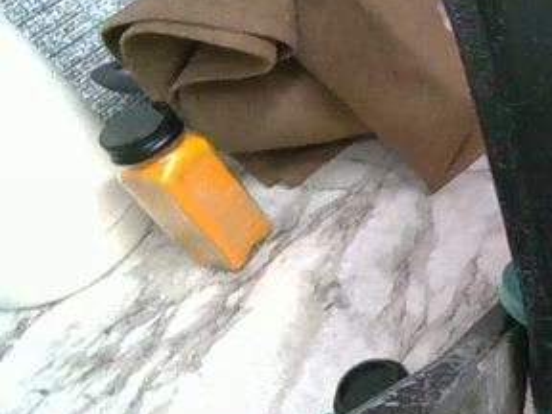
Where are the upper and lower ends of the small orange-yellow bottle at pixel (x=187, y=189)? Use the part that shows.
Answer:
(x=122, y=112) and (x=248, y=261)
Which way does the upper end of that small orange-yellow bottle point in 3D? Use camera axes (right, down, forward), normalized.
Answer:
(-0.50, -0.72, -0.49)
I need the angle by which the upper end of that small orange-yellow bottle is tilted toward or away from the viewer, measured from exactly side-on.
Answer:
toward by 25 degrees
